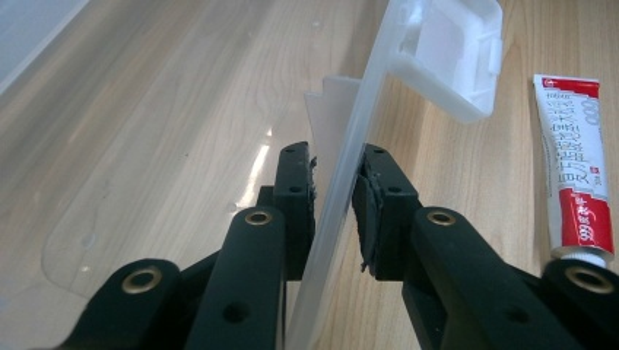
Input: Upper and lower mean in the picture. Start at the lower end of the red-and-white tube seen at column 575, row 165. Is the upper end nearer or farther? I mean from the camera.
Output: Farther.
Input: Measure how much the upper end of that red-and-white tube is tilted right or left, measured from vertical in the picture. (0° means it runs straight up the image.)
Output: Left by 4 degrees.
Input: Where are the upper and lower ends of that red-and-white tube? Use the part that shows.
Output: column 569, row 67 and column 582, row 264
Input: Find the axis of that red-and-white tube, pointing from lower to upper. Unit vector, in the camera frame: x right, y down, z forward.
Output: (0.36, -0.80, 0.48)
